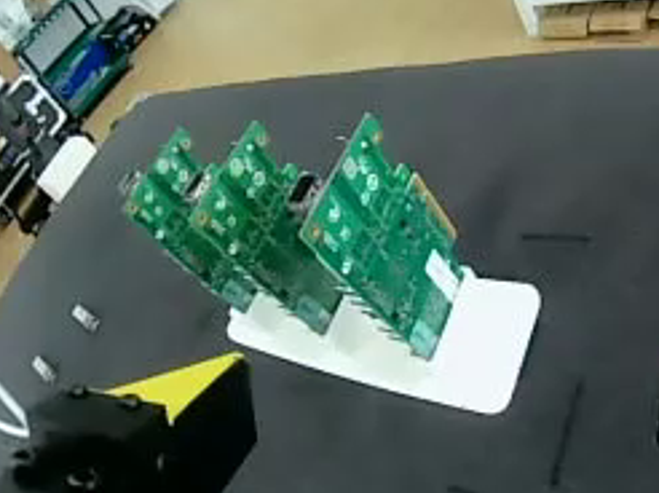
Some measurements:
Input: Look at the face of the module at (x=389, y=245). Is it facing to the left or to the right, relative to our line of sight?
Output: Right.
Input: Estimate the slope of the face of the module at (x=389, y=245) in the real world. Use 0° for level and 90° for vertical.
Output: 90 deg.
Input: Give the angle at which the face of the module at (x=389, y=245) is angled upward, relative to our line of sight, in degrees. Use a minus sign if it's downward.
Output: -7
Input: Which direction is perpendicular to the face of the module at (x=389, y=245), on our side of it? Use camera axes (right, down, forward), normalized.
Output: [0.74, 0.08, -0.67]
